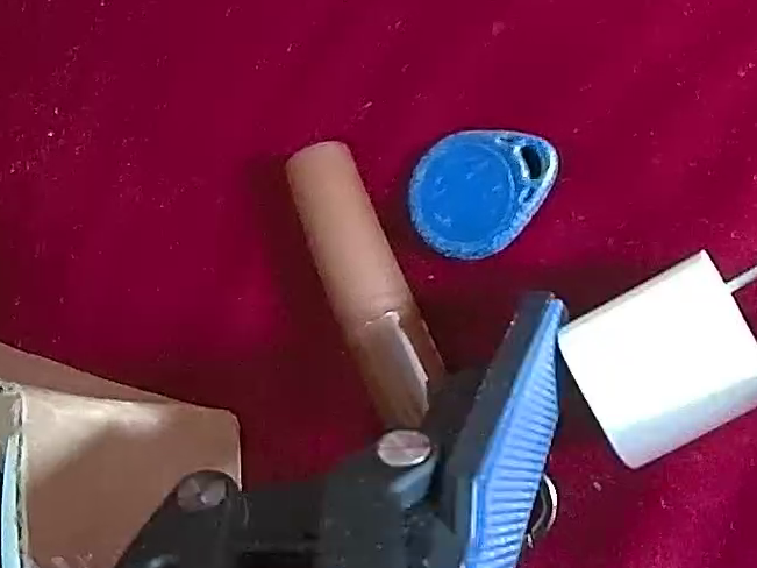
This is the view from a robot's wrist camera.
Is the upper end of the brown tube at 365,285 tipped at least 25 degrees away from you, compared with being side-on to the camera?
No.

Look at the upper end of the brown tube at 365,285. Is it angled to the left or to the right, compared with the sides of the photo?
Left.

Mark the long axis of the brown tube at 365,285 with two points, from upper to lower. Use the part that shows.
311,145 and 430,422

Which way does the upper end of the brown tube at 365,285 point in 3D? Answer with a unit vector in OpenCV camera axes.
[-0.38, -0.88, 0.28]

